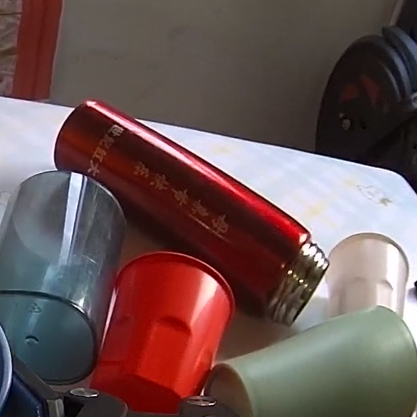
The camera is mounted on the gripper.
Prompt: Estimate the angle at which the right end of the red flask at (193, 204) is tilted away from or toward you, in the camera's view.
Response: 20° toward me

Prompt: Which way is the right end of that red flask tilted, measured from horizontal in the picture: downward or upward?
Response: downward

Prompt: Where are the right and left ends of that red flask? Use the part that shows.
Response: (312, 295) and (65, 121)

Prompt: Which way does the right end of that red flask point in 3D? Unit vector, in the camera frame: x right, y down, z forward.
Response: [0.80, 0.52, -0.28]

